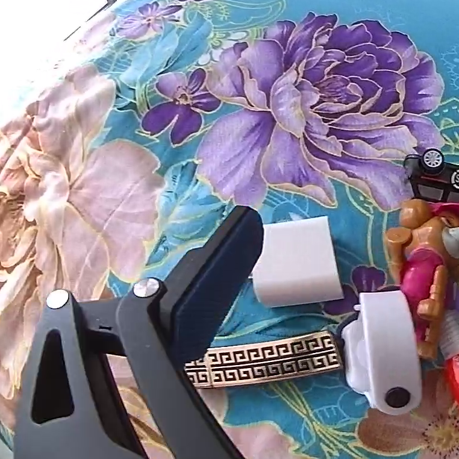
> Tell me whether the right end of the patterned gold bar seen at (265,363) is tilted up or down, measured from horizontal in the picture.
up
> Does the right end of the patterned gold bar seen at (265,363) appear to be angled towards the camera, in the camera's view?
yes
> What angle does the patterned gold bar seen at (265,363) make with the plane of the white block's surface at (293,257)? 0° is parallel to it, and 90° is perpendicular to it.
0°
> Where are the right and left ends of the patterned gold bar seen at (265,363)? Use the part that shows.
(343,347) and (185,372)
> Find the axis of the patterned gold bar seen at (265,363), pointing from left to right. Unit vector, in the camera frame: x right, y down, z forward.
(0.95, -0.21, -0.25)
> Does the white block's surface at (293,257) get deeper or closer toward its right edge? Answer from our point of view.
closer
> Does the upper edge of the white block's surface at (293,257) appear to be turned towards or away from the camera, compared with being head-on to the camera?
away
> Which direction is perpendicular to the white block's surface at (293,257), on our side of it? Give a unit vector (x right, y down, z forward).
(-0.32, -0.42, -0.85)
